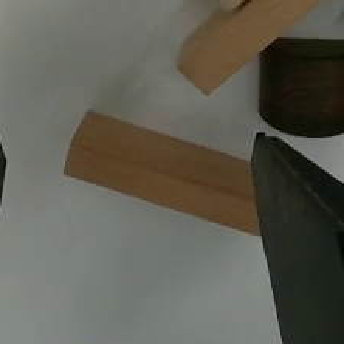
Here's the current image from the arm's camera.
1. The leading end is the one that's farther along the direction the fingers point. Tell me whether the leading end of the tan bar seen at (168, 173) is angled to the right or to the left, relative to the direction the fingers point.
to the left
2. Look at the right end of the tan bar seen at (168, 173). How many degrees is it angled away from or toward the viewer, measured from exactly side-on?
away from the viewer by 1°
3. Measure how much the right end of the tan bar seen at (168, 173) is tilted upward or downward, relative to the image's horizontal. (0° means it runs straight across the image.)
downward by 20°
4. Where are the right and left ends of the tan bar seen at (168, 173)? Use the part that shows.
(266, 208) and (73, 138)
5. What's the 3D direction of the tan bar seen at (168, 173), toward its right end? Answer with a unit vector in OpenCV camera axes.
[0.94, 0.33, 0.03]
